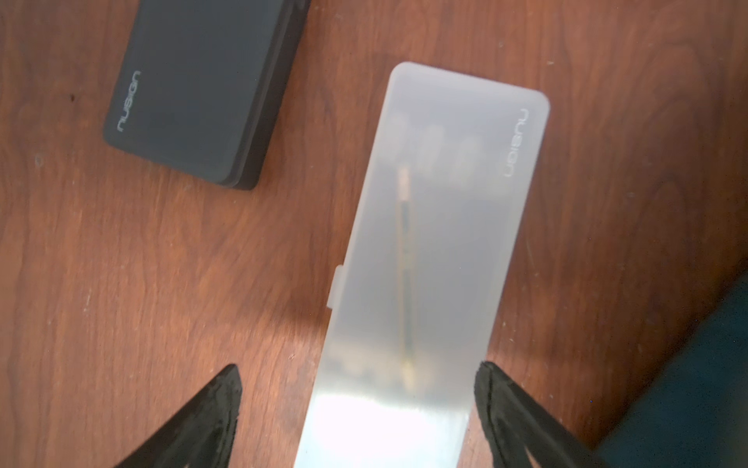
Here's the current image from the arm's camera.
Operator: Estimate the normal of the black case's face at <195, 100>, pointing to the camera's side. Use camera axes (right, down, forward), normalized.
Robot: (0.04, 0.01, -1.00)
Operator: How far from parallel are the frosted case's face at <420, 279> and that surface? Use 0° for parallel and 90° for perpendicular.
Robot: 4°
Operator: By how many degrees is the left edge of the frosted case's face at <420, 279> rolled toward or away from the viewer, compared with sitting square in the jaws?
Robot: 4° away
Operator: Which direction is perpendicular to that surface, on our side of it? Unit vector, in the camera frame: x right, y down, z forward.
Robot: (-0.02, -0.03, -1.00)
